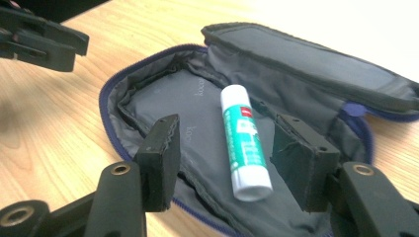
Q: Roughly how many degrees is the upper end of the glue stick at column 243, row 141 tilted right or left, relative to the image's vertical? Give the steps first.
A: Ends: upper column 231, row 85; lower column 255, row 200
Result: Left by 11°.
